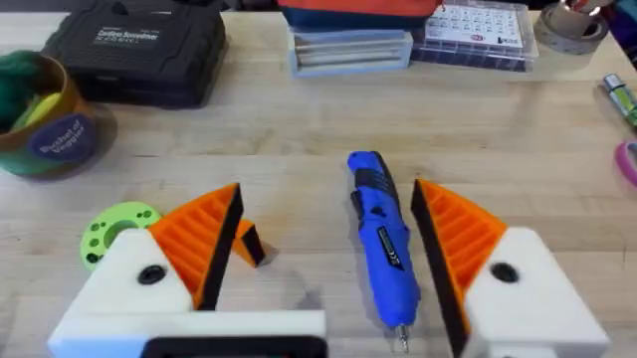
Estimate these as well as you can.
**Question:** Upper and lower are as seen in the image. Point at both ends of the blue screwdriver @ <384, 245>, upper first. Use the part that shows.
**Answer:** <363, 149> and <408, 352>

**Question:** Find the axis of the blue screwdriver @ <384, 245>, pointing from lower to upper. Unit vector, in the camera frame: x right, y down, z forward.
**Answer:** (-0.11, -0.84, 0.54)

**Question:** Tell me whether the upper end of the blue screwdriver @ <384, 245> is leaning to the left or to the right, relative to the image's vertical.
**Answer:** Left

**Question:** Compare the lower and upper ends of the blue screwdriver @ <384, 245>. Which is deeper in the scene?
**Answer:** Upper

